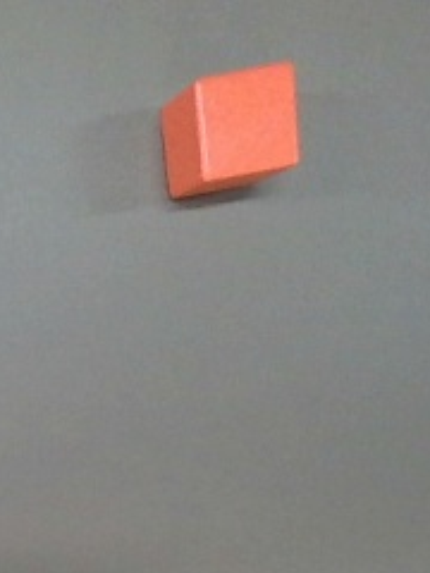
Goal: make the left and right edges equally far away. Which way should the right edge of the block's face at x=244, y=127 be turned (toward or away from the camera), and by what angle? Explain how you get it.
Normal (right, down, forward): x=0.36, y=0.03, z=-0.93
Result: Turn it 22° toward the camera.
